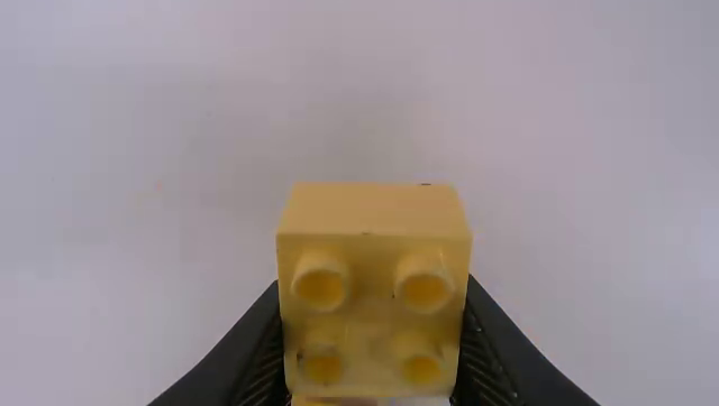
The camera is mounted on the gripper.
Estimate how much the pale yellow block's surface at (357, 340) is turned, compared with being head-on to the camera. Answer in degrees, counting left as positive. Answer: 0
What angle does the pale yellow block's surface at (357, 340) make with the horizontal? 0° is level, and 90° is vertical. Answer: 8 degrees.
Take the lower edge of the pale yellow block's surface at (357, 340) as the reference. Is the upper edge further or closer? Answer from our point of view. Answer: Closer.
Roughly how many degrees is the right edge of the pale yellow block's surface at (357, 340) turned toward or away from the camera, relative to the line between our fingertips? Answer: Away by 1 degree.
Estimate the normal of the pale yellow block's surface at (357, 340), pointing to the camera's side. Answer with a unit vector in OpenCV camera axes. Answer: [0.00, 0.33, -0.94]
